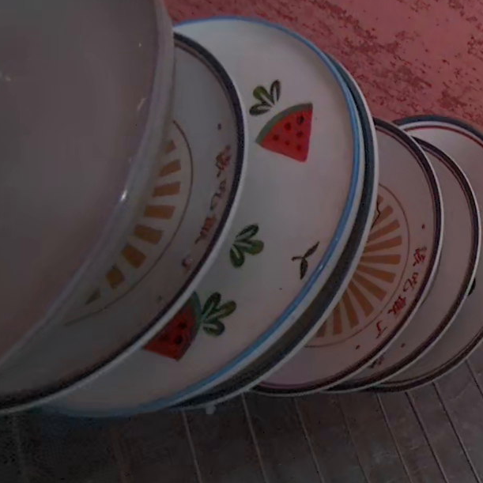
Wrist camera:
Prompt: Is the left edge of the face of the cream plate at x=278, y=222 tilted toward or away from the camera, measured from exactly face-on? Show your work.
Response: Normal (right, down, forward): x=-0.70, y=-0.36, z=-0.62
Result: Away.

